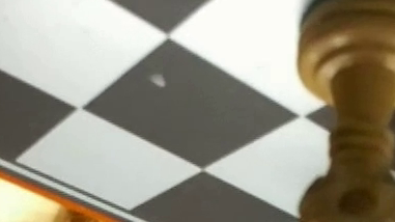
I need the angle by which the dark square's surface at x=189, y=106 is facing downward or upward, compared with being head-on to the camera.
56 degrees downward
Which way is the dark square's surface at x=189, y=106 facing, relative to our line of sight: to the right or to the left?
to the left
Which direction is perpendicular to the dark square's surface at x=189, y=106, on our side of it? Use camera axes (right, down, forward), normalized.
x=-0.14, y=0.83, z=-0.54
